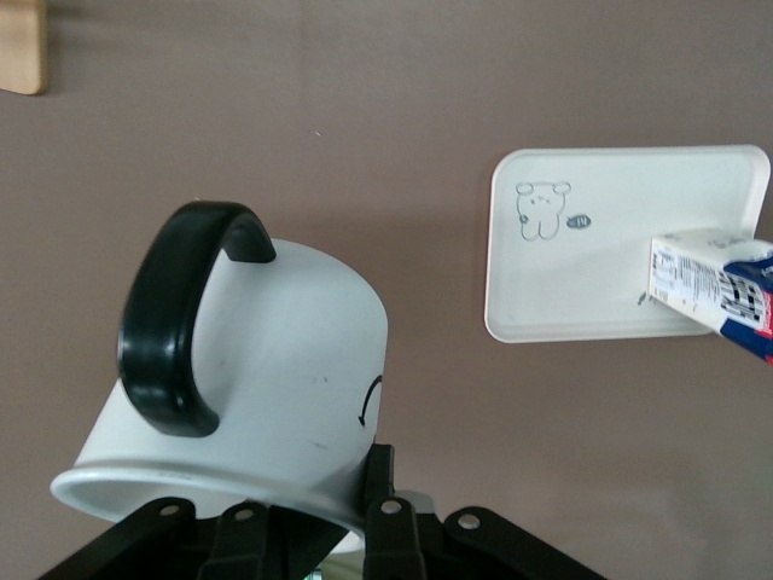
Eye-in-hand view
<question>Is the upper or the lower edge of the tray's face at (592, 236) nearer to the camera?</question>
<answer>The upper edge.</answer>
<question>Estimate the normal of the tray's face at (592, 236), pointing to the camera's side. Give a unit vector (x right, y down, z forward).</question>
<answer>x=0.06, y=0.34, z=-0.94</answer>
